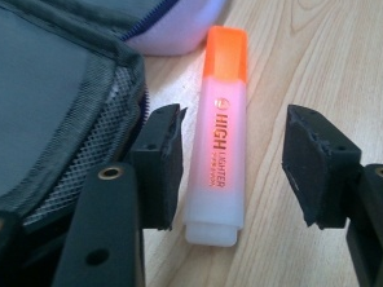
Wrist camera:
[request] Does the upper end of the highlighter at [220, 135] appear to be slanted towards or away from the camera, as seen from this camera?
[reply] away
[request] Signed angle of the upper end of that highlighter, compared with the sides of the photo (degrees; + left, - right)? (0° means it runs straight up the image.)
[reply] -4
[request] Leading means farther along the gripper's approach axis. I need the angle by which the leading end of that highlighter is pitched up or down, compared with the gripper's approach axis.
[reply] up by 43 degrees
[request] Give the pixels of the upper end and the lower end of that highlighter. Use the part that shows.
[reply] [228, 27] and [212, 245]
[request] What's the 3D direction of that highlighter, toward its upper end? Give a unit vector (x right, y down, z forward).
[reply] [0.11, -0.89, 0.44]
